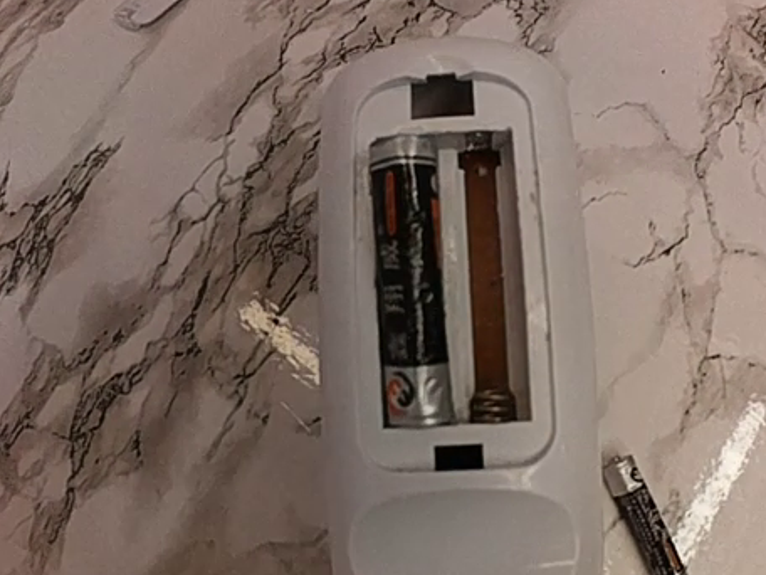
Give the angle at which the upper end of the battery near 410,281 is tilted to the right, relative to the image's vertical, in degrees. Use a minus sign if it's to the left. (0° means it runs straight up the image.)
-4
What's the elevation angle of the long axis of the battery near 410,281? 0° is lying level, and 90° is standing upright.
9 deg.
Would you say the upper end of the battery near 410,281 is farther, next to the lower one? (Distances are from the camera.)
Yep.
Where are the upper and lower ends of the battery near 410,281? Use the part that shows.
400,135 and 421,426
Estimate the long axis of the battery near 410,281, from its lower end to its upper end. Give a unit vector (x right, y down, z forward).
x=-0.07, y=-0.98, z=0.20
